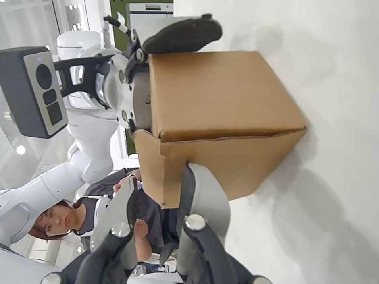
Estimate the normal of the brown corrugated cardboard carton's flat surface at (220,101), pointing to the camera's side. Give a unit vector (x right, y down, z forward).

x=0.08, y=-0.63, z=-0.77

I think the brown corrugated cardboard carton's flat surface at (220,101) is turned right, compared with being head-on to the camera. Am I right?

yes

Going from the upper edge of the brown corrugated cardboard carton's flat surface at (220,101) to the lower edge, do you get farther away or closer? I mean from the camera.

closer

